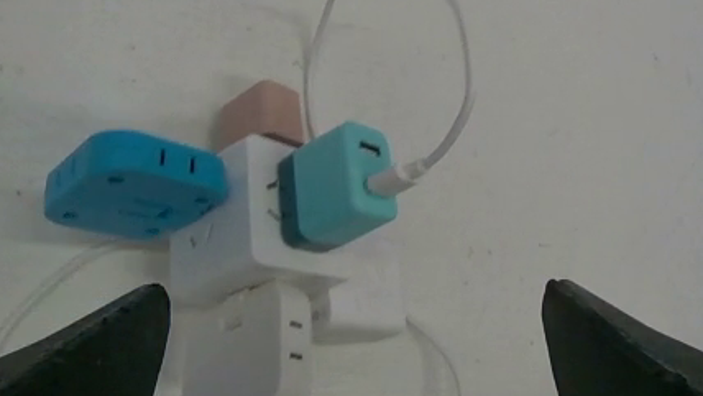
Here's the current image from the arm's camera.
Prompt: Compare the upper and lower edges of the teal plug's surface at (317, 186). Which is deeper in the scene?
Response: upper

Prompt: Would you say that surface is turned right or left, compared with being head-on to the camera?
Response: left

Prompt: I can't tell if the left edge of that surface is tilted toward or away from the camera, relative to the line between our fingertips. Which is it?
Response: away

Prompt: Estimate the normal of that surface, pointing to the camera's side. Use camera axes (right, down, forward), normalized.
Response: x=-0.71, y=-0.16, z=-0.69

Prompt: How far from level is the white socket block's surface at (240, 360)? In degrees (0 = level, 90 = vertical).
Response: 70 degrees

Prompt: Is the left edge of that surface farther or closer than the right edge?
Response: farther

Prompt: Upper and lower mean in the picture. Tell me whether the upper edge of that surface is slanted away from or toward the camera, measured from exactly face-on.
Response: away

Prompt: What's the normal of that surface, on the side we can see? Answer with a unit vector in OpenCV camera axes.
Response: x=-0.68, y=-0.28, z=-0.68

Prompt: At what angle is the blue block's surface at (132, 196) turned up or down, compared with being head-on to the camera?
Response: 66 degrees down

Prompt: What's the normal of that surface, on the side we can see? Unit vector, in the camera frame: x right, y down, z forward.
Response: x=0.08, y=0.91, z=-0.41

